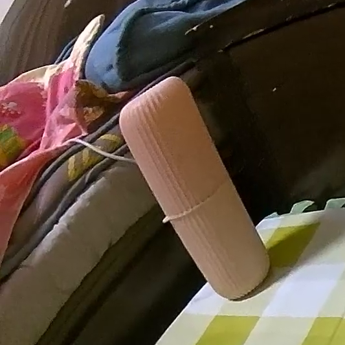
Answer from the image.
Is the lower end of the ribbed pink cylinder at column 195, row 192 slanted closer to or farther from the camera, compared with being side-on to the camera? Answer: Farther.
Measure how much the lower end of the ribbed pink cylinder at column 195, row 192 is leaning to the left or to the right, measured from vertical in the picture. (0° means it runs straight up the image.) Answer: Right by 28 degrees.
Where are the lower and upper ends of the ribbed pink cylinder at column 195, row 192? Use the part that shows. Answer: column 253, row 292 and column 147, row 90
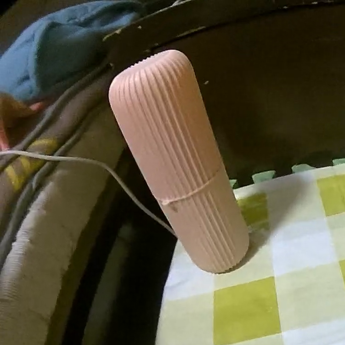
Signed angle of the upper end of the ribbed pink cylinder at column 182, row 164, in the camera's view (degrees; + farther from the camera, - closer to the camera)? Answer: -29
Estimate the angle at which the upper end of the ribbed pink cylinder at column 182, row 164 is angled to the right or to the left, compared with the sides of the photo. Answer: Left by 23 degrees.
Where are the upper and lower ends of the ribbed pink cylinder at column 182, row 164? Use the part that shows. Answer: column 144, row 59 and column 230, row 268
